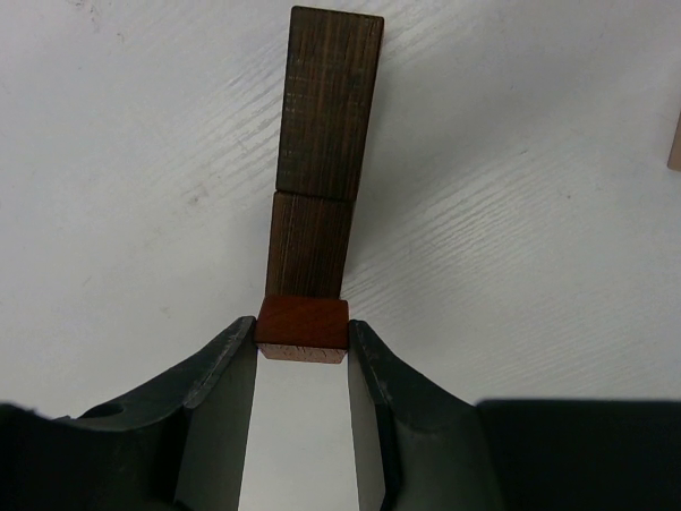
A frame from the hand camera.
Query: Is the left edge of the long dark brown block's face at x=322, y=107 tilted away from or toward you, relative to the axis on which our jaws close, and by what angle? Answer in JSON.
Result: {"direction": "away", "degrees": 7}
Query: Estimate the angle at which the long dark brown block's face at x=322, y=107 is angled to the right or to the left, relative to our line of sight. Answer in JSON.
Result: {"direction": "left", "degrees": 7}
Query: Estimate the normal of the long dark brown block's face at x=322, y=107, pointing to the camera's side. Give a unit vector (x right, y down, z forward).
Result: (-0.08, 0.33, -0.94)
